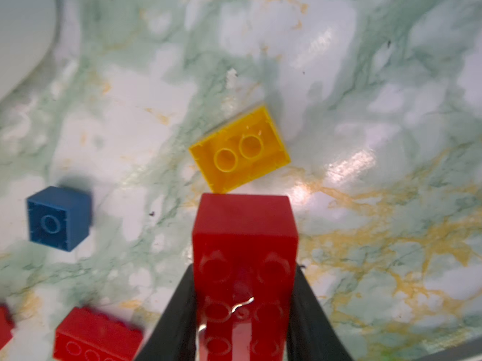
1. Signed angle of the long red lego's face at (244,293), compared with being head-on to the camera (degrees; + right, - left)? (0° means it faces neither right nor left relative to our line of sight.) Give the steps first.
Normal (right, down, forward): x=-0.02, y=0.41, z=-0.91
Result: -1
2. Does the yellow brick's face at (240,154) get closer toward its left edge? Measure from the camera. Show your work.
Normal (right, down, forward): x=-0.14, y=0.39, z=-0.91
Result: nope
